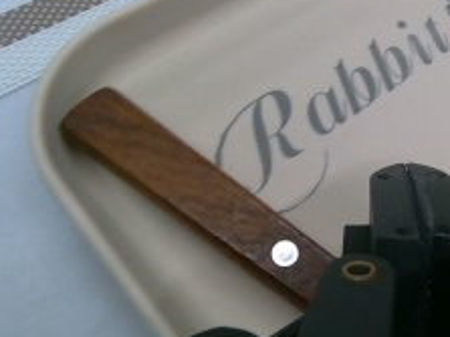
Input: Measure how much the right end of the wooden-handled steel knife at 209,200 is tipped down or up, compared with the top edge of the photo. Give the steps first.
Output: Ends: right 322,282; left 77,103
Result: 36° down
